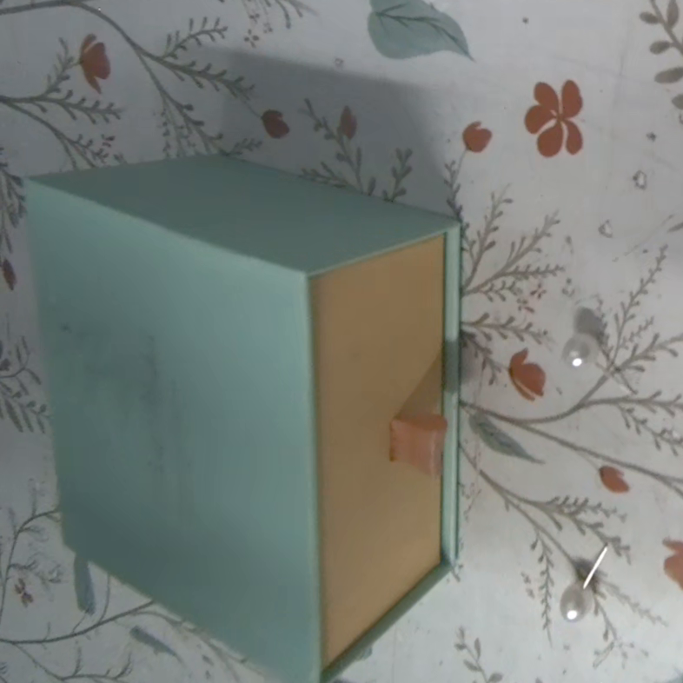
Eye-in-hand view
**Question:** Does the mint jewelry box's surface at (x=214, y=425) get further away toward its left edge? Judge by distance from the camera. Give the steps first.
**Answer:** Normal (right, down, forward): [-0.78, 0.33, -0.53]
Result: Yes.

